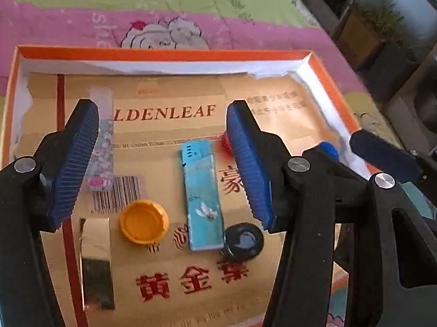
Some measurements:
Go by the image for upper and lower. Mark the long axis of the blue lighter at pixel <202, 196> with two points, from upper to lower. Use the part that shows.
<195, 140> and <208, 251>
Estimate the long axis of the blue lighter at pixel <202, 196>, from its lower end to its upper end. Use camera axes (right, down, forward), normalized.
[-0.15, -0.93, 0.34]
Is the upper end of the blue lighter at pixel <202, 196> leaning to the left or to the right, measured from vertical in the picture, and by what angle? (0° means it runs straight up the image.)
to the left by 6 degrees
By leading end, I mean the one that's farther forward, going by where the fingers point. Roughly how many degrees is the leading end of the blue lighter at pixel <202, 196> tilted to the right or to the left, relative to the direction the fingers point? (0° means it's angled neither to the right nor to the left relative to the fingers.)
to the left by 3 degrees
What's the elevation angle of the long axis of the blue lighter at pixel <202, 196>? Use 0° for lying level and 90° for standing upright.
4 degrees
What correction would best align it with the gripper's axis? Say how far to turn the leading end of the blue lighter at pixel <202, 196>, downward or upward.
turn it downward by 28 degrees
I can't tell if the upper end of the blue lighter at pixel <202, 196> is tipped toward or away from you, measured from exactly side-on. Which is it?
away from me
